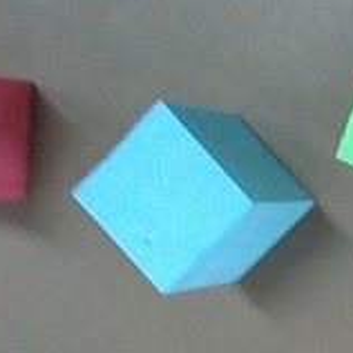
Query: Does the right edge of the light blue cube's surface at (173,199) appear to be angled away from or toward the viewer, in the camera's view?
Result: Toward
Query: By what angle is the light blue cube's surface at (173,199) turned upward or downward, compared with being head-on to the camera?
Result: Down by 2 degrees
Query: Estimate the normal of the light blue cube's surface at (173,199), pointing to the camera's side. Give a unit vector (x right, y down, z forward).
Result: [-0.52, 0.00, -0.85]
